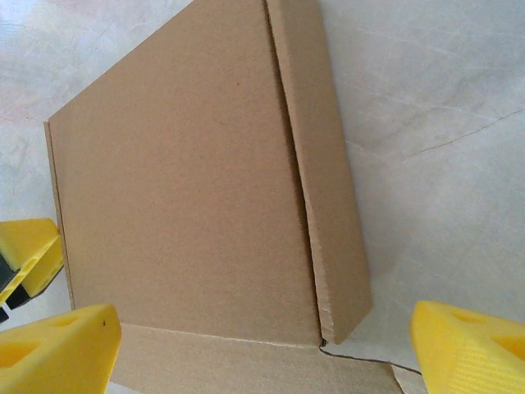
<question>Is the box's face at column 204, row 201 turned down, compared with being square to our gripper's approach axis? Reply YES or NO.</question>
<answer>NO</answer>
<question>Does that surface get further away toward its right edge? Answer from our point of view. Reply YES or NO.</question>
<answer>NO</answer>
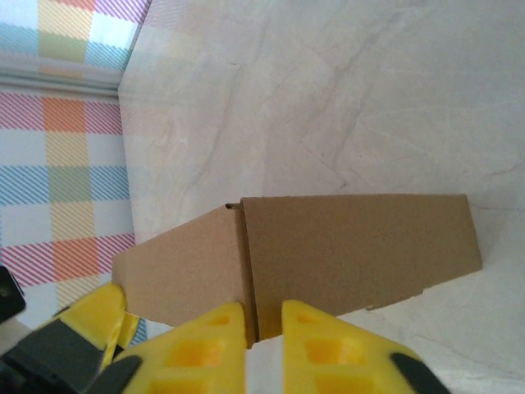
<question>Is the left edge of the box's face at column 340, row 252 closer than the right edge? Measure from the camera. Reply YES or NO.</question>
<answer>YES</answer>
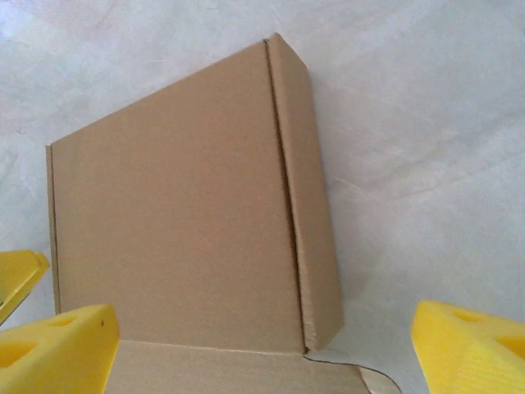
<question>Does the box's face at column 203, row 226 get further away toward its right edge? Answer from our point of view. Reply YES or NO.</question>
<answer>NO</answer>
